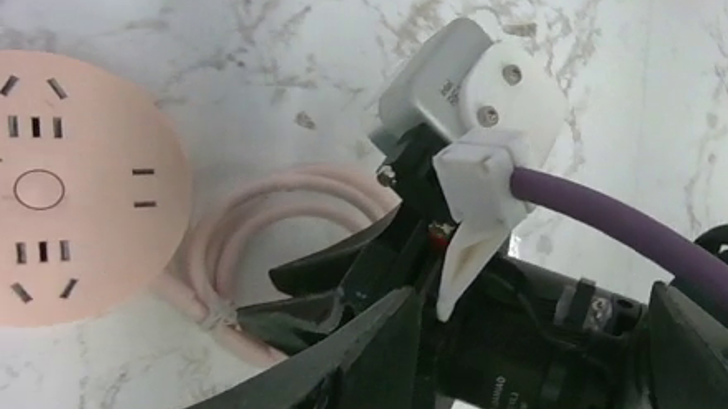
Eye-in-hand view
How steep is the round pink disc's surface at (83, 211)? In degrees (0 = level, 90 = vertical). 2°
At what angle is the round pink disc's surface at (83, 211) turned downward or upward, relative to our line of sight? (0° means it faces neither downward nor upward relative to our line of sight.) 0°
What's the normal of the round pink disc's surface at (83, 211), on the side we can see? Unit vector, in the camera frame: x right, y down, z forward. (0.37, -0.02, -0.93)
